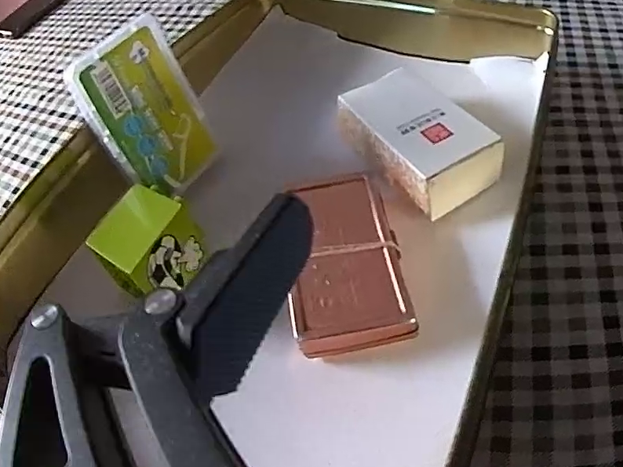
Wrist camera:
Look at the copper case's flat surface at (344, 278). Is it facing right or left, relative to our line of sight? left
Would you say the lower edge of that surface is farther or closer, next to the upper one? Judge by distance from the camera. closer
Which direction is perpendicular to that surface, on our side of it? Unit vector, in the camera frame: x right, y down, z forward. [-0.18, -0.58, -0.79]
